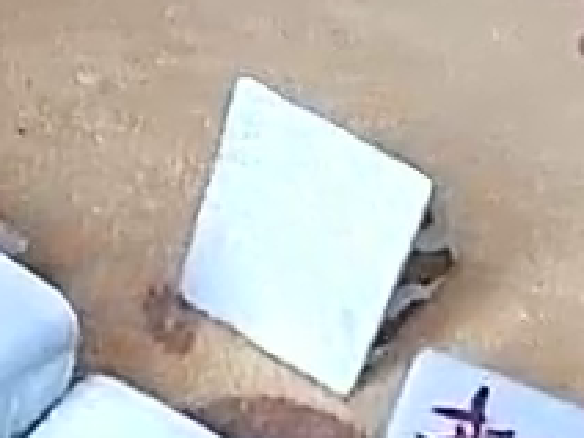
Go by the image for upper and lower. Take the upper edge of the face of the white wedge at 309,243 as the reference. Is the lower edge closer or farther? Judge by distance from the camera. Farther
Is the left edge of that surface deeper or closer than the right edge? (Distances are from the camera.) Deeper
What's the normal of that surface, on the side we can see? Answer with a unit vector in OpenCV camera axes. x=-0.47, y=0.50, z=-0.73
